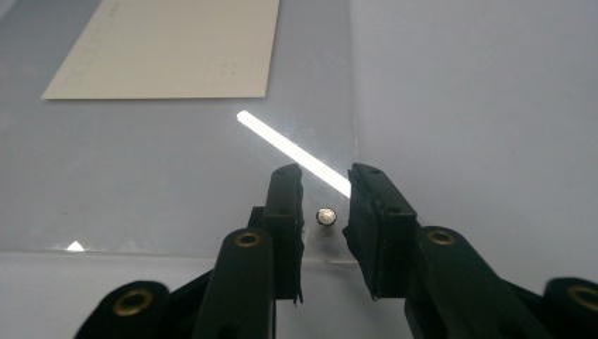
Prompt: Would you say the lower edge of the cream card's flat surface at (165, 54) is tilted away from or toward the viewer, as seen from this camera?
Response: Toward the viewer.

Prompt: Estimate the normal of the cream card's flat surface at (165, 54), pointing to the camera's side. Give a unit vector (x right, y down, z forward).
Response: (-0.06, -0.49, -0.87)

